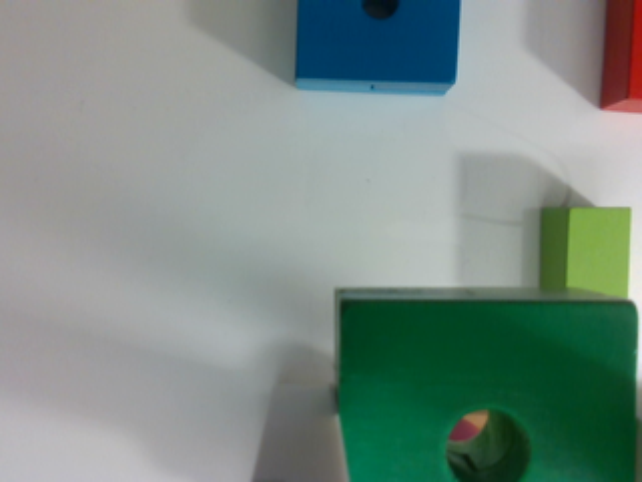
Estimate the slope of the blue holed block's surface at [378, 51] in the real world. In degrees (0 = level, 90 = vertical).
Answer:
2°
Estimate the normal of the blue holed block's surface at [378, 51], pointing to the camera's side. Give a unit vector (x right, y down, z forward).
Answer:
(-0.01, 0.08, -1.00)
